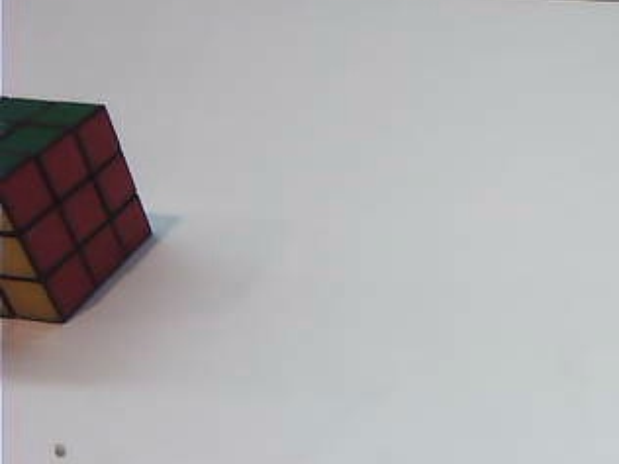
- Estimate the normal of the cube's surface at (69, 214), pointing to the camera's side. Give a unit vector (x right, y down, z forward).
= [0.88, 0.10, -0.46]
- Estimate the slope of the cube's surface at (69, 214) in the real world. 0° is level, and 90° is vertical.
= 90 degrees
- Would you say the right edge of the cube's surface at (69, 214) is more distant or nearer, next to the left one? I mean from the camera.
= more distant
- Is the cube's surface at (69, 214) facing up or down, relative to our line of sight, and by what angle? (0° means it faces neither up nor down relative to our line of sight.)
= 8 degrees down
